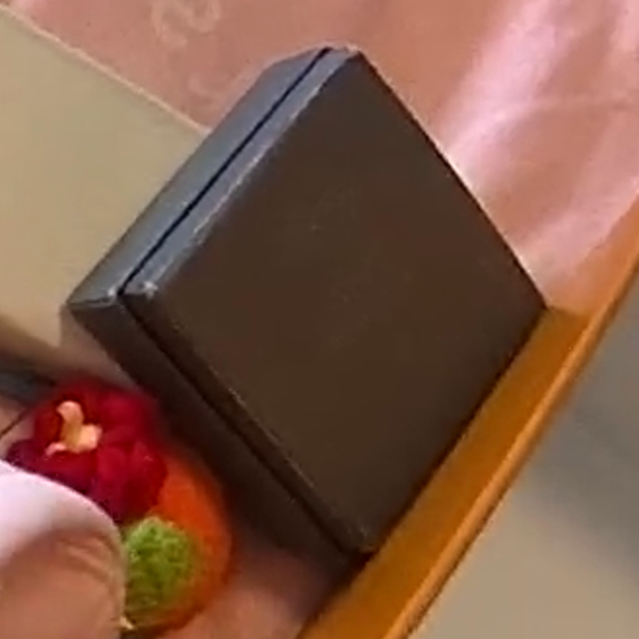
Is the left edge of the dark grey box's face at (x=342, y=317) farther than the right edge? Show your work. Normal (right, down, forward): (0.55, -0.06, -0.83)
Result: No
